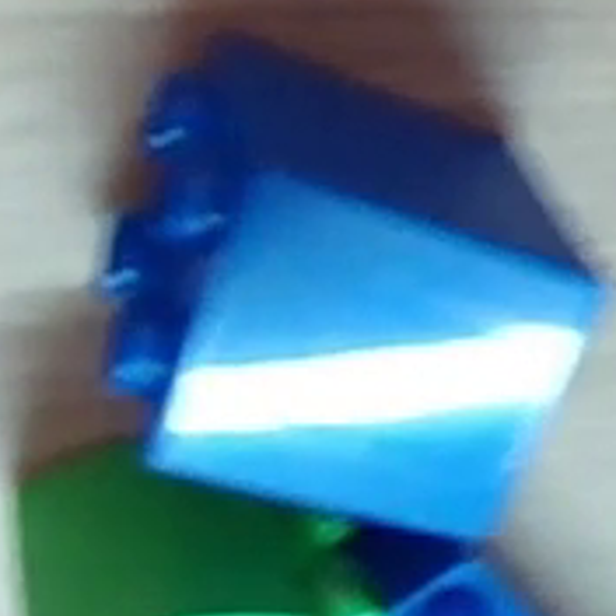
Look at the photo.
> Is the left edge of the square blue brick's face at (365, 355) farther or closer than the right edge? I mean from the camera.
closer
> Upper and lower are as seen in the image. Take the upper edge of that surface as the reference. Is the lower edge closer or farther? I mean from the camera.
farther
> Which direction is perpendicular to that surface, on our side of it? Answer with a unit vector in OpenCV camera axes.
[0.18, 0.50, -0.84]
